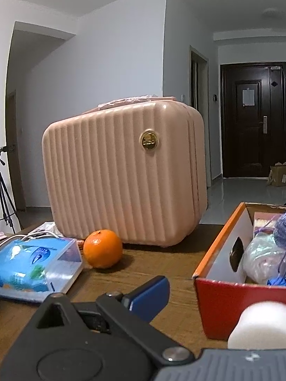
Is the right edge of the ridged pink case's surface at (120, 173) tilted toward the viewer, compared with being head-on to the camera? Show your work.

Normal (right, down, forward): x=-0.47, y=0.24, z=-0.85
Result: Yes

